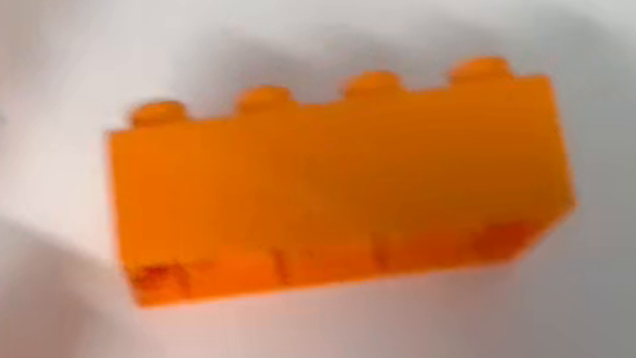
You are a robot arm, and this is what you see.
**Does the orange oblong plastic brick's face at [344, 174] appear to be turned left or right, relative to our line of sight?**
right

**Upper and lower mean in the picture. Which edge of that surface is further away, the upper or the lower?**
upper

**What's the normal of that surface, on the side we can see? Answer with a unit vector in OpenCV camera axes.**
x=0.12, y=-0.23, z=-0.97

